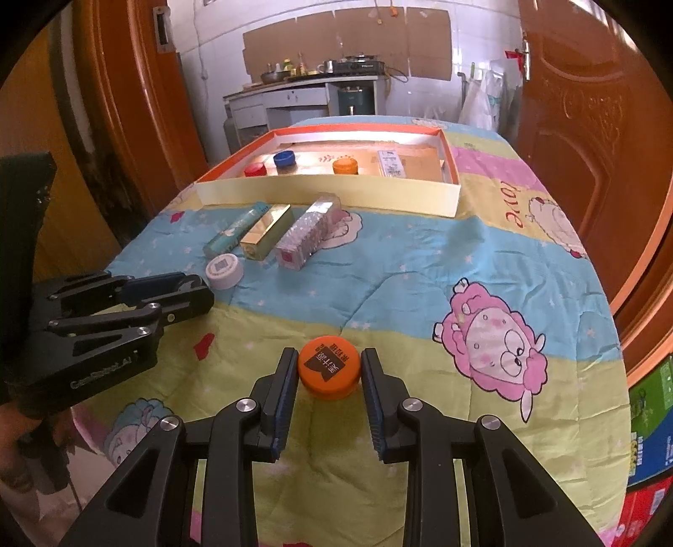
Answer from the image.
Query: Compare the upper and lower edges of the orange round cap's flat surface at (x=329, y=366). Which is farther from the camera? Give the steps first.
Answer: Normal (right, down, forward): [-0.03, -0.66, -0.75]
Result: the upper edge
